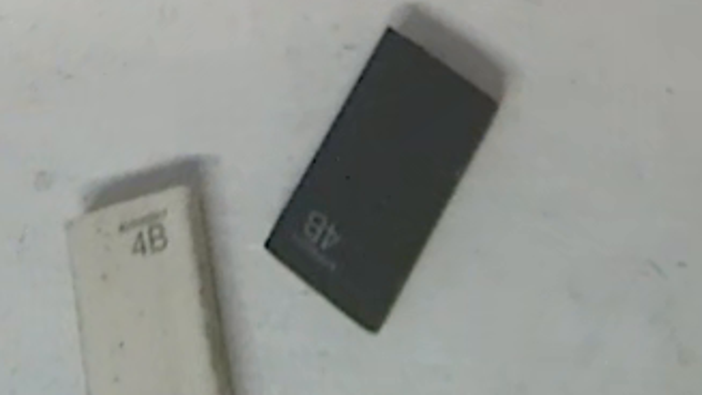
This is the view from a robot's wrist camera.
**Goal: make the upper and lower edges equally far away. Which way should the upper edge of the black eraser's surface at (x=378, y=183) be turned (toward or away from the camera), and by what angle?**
Turn it 4 degrees toward the camera.

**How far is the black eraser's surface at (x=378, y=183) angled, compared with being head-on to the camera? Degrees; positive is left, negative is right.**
7

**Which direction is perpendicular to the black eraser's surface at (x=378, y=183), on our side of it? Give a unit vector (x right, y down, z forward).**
x=-0.13, y=-0.07, z=-0.99

